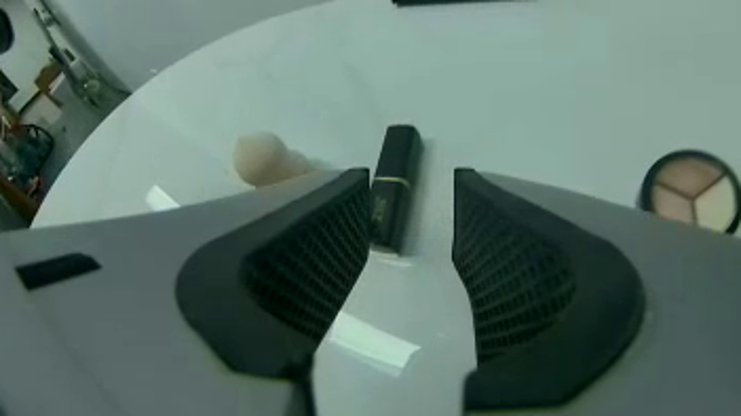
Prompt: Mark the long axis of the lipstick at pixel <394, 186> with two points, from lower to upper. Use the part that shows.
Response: <382, 250> and <405, 125>

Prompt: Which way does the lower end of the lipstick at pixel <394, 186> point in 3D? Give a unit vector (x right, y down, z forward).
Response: x=-0.20, y=0.93, z=-0.29

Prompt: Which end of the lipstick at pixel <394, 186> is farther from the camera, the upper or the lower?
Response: The upper end

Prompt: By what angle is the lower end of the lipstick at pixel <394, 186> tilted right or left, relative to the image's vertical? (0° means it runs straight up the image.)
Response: Left by 10°

